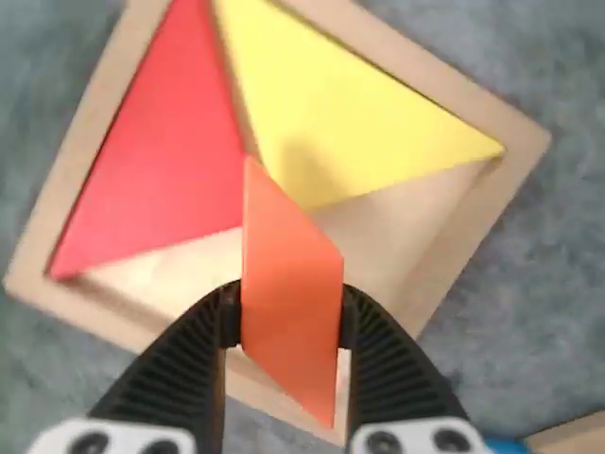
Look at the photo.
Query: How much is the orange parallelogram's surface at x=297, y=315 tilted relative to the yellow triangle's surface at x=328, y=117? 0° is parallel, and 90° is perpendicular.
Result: 8 degrees
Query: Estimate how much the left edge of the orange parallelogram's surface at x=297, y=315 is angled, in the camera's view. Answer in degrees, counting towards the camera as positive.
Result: 1
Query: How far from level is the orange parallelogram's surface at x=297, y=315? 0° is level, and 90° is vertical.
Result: 10 degrees
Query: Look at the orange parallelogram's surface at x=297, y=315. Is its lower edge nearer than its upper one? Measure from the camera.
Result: no
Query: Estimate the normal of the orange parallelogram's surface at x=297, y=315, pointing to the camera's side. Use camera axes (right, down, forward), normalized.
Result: x=0.03, y=0.12, z=-0.99
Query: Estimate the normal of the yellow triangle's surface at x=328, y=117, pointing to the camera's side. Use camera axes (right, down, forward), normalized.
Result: x=0.03, y=0.25, z=-0.97
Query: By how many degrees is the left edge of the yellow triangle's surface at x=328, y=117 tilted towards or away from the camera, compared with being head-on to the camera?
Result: towards the camera by 5 degrees
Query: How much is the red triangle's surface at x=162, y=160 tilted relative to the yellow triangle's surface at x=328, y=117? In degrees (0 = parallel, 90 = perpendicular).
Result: 2 degrees
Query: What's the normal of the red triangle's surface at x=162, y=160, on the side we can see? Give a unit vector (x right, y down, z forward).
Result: x=0.00, y=0.24, z=-0.97
